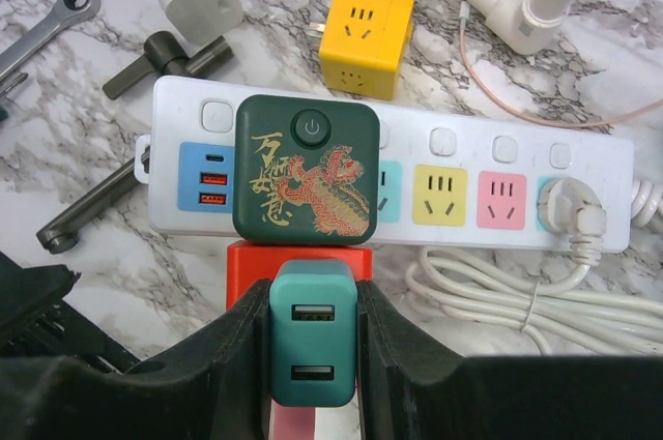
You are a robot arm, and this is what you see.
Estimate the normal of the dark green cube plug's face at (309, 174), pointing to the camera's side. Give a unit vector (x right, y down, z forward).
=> (0.10, -0.05, -0.99)
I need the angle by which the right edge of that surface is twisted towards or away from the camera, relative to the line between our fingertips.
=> Away from the camera by 6 deg
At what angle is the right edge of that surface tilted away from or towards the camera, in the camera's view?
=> Away from the camera by 3 deg
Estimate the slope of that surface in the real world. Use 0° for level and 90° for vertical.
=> 12 deg
